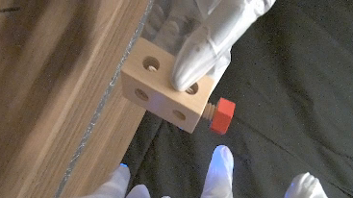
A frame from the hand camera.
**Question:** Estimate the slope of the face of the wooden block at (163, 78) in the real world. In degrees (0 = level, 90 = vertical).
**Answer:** 87°

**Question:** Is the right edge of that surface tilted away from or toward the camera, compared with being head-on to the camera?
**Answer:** Away

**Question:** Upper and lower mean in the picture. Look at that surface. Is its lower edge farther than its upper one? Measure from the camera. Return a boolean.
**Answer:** False

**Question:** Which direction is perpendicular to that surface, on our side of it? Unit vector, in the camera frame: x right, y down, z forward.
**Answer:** (0.18, -0.52, -0.84)

